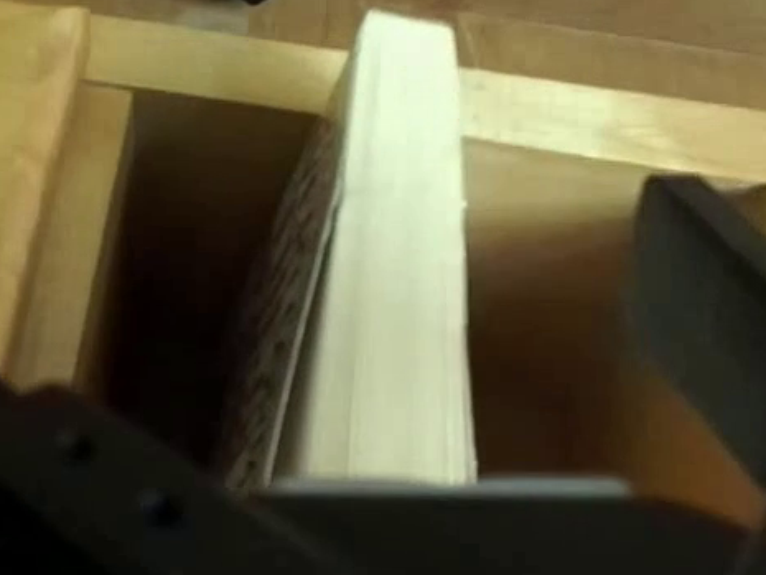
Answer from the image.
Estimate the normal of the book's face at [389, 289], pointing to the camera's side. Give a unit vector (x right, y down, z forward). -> x=0.22, y=-0.41, z=-0.88
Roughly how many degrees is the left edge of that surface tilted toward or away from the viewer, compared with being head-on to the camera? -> toward by 14°
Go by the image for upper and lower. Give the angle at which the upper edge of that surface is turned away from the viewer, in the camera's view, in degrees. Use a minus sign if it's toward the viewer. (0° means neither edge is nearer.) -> 25
